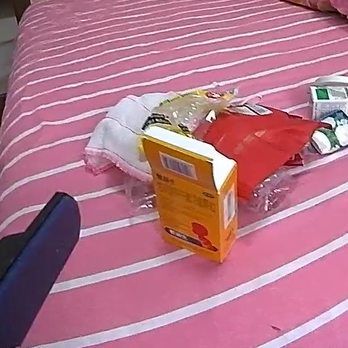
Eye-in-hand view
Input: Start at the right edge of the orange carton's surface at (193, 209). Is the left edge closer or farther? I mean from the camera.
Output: Farther.
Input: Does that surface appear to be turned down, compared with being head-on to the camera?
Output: Yes.
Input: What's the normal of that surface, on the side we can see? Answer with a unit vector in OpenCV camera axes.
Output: (-0.51, 0.62, -0.59)
